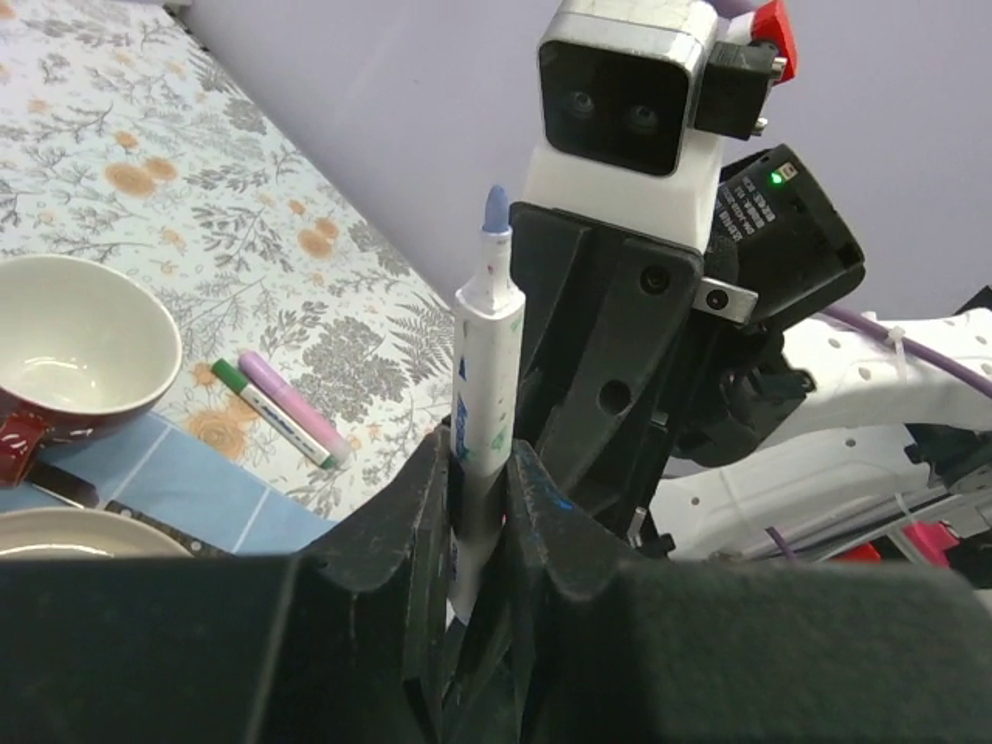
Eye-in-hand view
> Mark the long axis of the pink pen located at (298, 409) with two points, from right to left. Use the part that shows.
(353, 461) and (241, 355)
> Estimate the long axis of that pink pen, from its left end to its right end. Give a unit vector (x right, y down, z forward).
(0.69, 0.70, 0.18)
